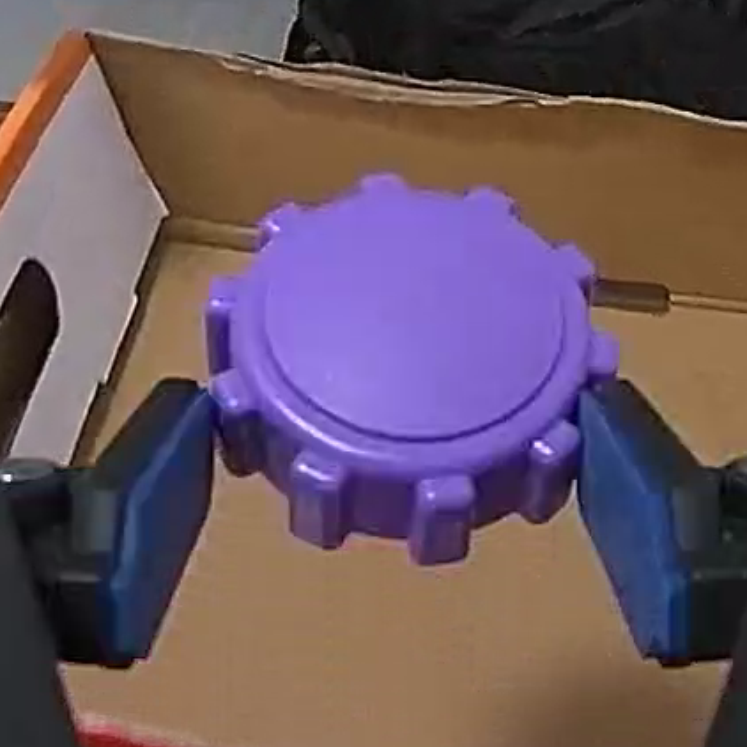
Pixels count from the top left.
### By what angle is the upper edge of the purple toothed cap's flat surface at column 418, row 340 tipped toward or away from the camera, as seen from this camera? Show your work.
Normal (right, down, forward): (0.01, -0.56, -0.83)
Result: 35 degrees away

